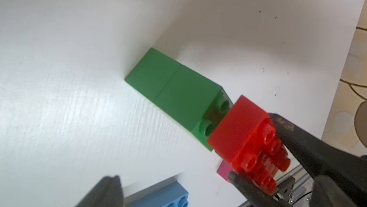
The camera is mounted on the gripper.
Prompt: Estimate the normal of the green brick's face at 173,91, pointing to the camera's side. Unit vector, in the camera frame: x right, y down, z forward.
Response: [-0.47, -0.41, -0.79]

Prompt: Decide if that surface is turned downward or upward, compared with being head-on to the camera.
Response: Up

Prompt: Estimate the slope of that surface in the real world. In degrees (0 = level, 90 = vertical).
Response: 88 degrees

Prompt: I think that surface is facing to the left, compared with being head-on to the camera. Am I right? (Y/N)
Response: Y

